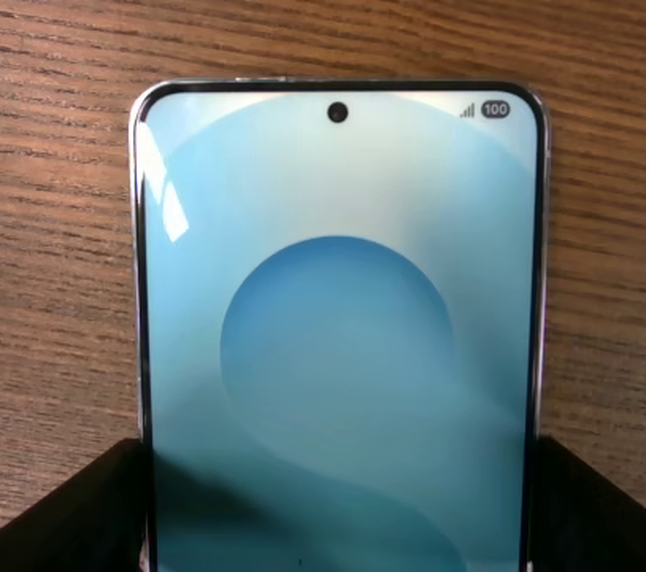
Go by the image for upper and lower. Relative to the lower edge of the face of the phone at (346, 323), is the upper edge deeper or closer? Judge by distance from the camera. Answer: closer
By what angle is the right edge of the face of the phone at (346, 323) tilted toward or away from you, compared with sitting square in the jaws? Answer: away by 1 degree
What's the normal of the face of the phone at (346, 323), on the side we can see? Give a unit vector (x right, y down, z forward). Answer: (-0.01, 0.09, -1.00)
